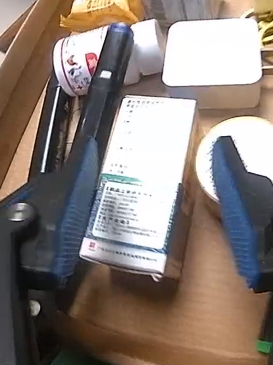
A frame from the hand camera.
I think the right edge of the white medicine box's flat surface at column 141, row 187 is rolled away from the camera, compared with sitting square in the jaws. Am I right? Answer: nope
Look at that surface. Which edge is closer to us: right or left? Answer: the right edge
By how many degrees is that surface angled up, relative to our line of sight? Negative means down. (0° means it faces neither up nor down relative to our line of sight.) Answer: 19
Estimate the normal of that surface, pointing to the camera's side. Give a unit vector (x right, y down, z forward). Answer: [-0.27, -0.33, -0.90]
